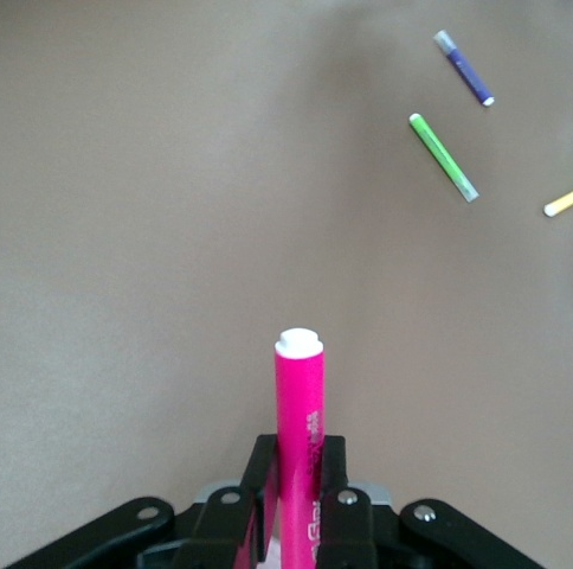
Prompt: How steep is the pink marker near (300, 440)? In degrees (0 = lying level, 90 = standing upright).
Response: 35°

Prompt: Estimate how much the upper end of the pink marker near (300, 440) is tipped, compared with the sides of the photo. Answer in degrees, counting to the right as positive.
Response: 0

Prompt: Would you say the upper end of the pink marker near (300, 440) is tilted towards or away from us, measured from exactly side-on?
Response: towards

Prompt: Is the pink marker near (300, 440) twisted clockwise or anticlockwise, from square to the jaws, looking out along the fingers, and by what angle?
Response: clockwise by 2°

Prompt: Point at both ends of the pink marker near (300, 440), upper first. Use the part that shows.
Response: (301, 328) and (300, 568)

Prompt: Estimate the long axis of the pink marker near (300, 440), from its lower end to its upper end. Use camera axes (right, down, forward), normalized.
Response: [0.00, -0.97, -0.24]

